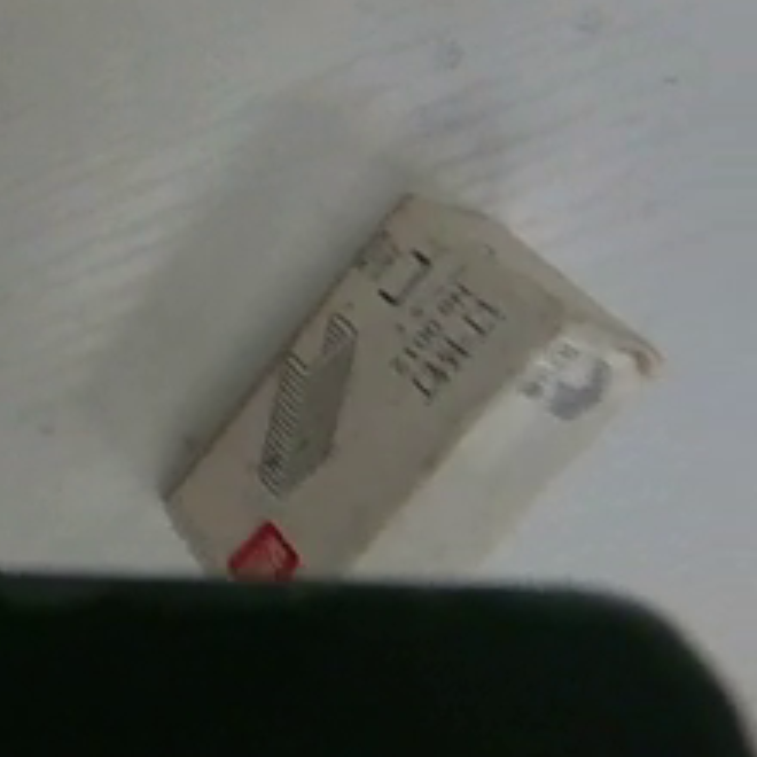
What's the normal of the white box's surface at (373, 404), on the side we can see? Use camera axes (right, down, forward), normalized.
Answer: [-0.60, -0.31, -0.74]
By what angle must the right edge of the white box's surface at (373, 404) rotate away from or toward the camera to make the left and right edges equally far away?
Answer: Turn it 39 degrees away from the camera
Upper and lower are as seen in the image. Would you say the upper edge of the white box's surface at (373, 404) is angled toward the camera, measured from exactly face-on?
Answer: No
